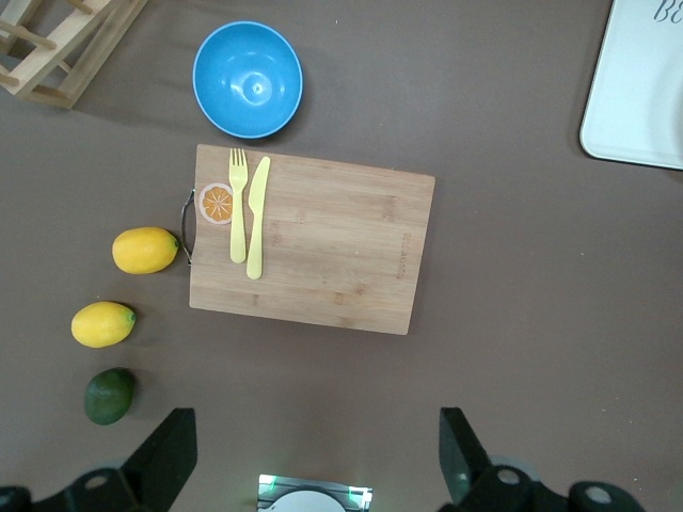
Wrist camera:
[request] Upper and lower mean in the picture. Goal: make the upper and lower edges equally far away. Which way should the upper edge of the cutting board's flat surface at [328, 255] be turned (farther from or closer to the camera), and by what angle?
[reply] turn it farther from the camera by 13°
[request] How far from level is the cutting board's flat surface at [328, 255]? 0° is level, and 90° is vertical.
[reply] 0°
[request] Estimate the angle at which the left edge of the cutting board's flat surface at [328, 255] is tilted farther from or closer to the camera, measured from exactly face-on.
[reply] farther by 2°
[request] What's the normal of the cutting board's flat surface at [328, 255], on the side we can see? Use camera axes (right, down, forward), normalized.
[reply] (-0.01, 0.22, -0.98)
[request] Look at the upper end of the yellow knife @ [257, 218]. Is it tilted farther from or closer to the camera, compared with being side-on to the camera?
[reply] closer
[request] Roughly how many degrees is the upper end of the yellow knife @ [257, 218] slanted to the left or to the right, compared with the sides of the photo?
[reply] right by 2°
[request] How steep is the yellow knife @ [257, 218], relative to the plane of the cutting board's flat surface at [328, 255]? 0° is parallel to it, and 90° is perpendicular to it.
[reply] 0°
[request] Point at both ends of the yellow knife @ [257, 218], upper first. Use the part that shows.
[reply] [259, 156] and [254, 279]
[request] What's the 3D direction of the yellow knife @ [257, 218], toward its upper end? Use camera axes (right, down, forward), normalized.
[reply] (0.09, -0.97, -0.22)
